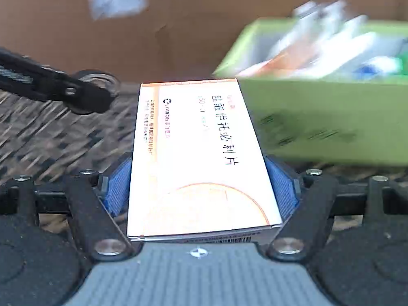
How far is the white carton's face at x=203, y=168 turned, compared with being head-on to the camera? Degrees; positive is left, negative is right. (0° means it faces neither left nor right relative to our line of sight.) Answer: 3
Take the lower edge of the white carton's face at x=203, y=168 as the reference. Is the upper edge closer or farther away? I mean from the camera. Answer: farther away
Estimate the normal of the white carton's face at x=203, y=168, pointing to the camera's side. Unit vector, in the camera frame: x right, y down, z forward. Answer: (-0.04, -0.67, -0.74)
